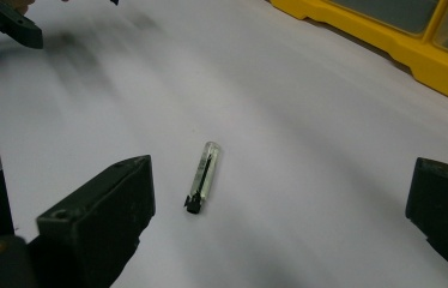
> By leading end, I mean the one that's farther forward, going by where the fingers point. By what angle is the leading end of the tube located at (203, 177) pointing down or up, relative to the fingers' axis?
37 degrees up
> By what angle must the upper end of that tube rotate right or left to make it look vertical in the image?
turn it 17 degrees left
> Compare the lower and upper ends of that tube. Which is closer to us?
lower
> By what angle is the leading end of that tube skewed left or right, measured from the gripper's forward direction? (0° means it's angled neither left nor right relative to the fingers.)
11 degrees right
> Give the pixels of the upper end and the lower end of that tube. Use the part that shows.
(213, 142) and (192, 213)
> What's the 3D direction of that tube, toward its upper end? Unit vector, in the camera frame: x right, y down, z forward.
x=0.22, y=-0.81, z=0.54
